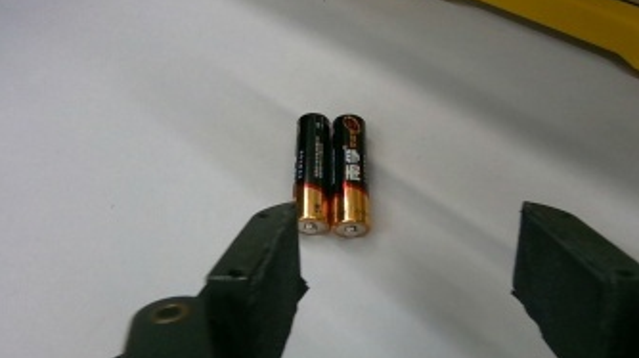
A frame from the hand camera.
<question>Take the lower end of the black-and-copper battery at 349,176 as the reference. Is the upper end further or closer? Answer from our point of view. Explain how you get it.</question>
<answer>Ends: upper 348,115; lower 350,236
Axis, lower to upper (right, down, forward): (0.02, -0.86, 0.52)
Result: further</answer>
